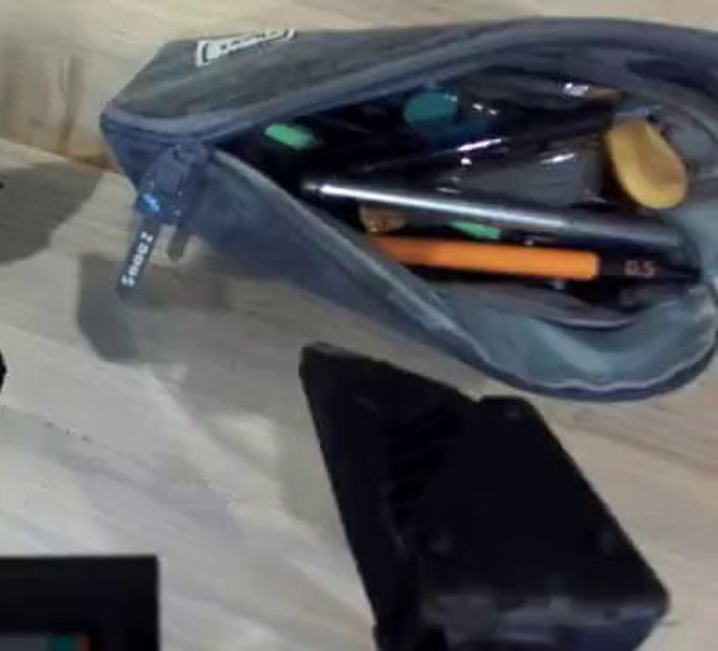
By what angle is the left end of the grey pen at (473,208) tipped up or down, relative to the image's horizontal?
up by 9 degrees
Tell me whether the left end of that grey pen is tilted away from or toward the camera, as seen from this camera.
toward
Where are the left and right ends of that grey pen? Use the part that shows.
(302,181) and (683,241)
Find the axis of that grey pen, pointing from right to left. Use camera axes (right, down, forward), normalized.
[-0.95, -0.17, -0.25]
